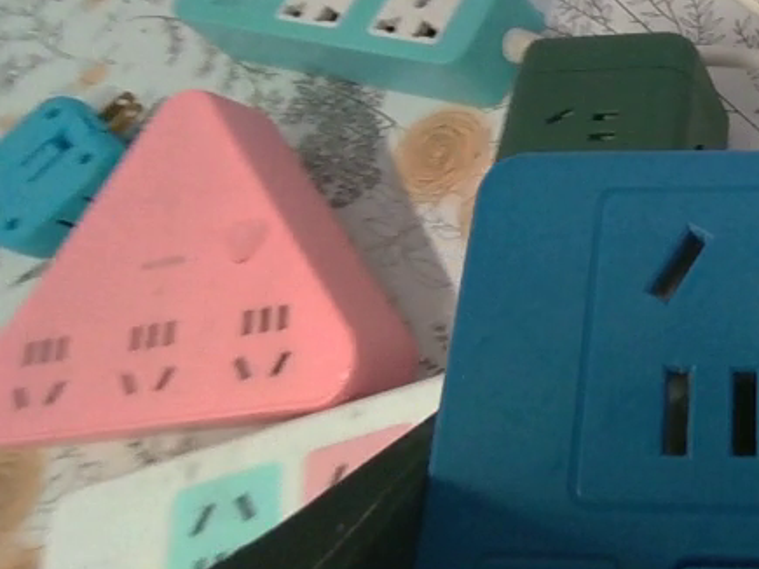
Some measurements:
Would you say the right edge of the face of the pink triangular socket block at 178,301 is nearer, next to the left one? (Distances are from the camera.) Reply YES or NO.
YES
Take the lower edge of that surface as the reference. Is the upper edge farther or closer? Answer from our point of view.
farther
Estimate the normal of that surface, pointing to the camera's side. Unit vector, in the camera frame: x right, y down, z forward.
[-0.59, -0.15, -0.79]
